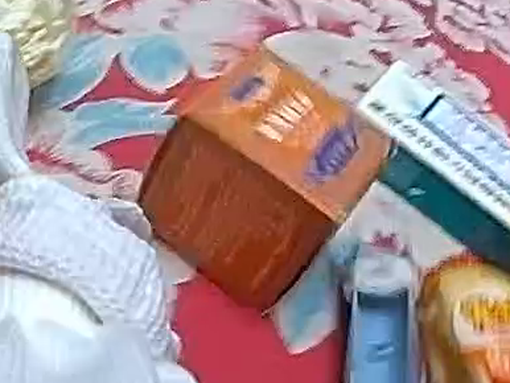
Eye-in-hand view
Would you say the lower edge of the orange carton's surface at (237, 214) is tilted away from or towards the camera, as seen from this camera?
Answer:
away
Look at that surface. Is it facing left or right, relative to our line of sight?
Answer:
left
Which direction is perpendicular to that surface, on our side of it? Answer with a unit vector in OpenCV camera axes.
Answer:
x=-0.43, y=0.49, z=-0.76
